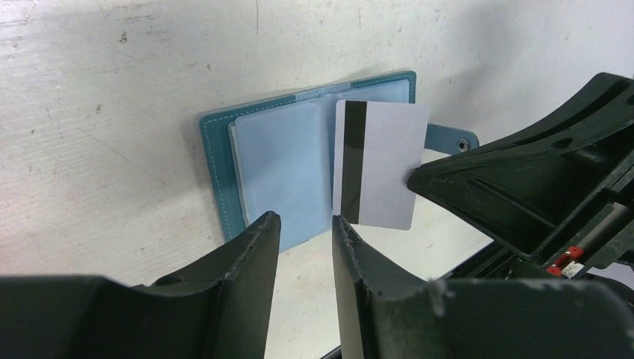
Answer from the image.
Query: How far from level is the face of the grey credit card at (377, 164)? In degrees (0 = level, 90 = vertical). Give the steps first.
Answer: Normal (right, down, forward): [-0.26, 0.36, -0.89]
Up: [0.52, 0.34, -0.78]
Result: 47°
